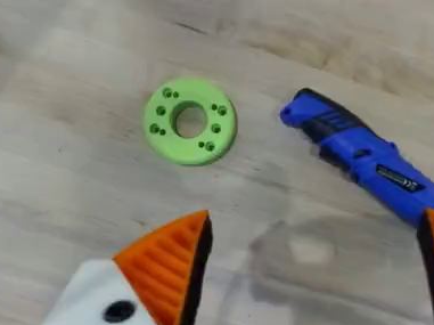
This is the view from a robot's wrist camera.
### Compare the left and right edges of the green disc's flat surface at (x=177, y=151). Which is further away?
Left.

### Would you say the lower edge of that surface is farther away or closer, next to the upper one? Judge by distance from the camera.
Closer.

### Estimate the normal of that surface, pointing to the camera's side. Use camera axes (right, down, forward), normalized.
x=-0.16, y=-0.15, z=-0.98

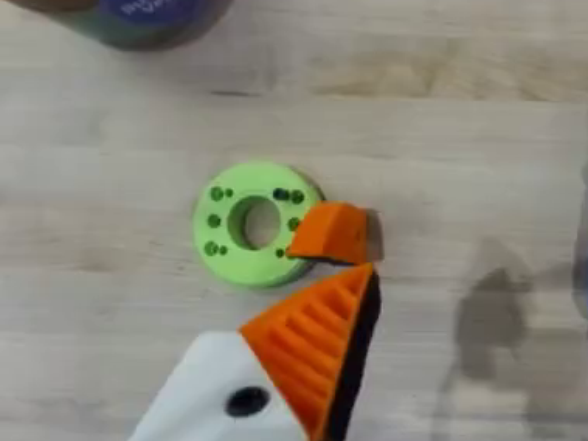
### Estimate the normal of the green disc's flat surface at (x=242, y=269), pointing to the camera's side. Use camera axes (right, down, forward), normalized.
x=-0.40, y=-0.14, z=-0.91

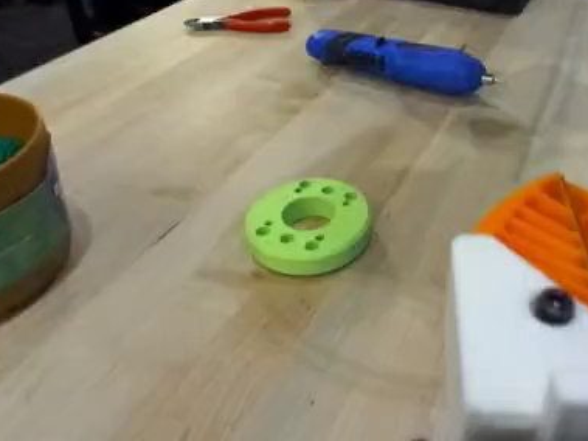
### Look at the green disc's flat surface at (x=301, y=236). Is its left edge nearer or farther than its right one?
Farther.

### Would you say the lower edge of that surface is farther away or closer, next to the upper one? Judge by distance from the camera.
Closer.

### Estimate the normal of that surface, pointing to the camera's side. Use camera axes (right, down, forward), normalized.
x=-0.12, y=-0.74, z=-0.66

